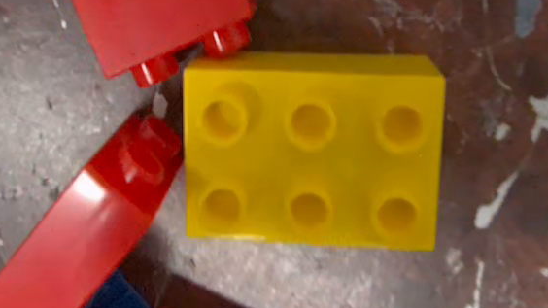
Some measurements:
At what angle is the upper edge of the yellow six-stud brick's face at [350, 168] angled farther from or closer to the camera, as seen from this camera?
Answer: 20 deg closer.
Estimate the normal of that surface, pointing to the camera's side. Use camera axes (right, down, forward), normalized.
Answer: x=-0.06, y=0.32, z=-0.95
